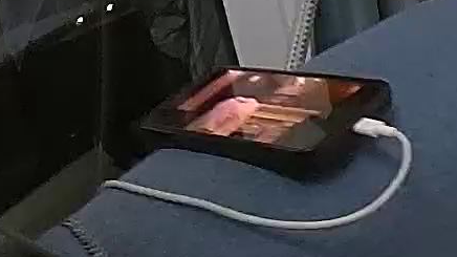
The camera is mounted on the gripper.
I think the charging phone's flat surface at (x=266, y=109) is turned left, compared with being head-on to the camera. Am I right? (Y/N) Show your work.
Normal (right, down, forward): [-0.32, -0.86, -0.40]
Result: Y
